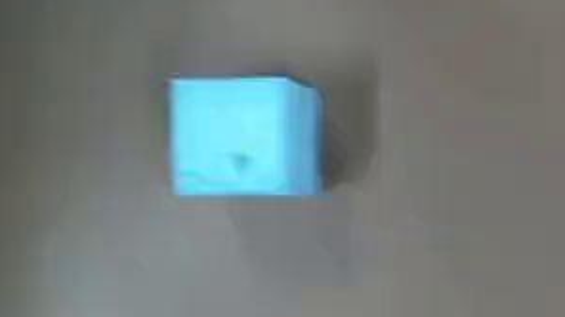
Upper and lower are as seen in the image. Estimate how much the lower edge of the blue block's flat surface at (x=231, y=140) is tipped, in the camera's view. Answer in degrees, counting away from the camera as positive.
-1

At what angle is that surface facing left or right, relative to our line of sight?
24° left

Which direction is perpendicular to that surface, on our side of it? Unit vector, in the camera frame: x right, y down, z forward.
[-0.35, 0.01, -0.94]

